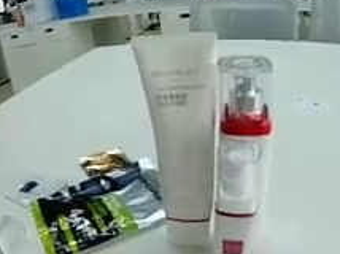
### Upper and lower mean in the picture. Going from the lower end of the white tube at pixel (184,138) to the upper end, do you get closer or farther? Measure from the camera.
closer

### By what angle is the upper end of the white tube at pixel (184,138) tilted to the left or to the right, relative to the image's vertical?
left by 4°

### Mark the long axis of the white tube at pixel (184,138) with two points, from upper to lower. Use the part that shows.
(173,32) and (188,246)

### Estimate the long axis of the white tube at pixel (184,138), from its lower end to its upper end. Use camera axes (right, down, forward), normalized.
(-0.08, -0.93, -0.36)

